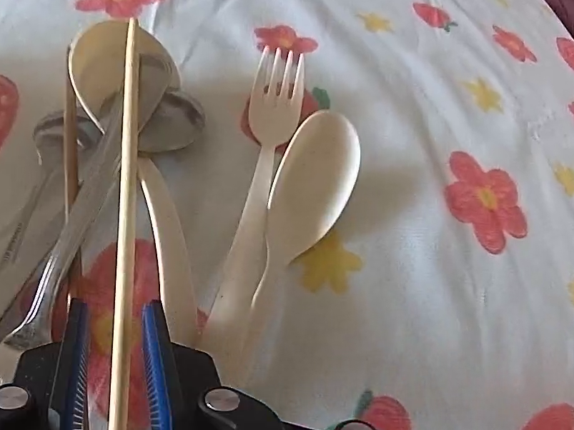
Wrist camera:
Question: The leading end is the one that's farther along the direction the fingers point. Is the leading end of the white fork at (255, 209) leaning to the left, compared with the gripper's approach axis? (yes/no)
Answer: no

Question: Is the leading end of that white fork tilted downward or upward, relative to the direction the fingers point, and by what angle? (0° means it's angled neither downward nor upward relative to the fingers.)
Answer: up by 39 degrees

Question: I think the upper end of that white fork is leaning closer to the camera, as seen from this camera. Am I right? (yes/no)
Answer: no

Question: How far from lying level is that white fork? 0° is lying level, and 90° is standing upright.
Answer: 6 degrees

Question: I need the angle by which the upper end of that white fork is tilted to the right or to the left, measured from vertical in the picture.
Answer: right by 12 degrees

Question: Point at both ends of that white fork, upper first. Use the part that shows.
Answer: (282, 50) and (216, 366)

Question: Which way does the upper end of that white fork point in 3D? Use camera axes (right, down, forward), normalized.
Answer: x=0.12, y=-0.76, z=0.63

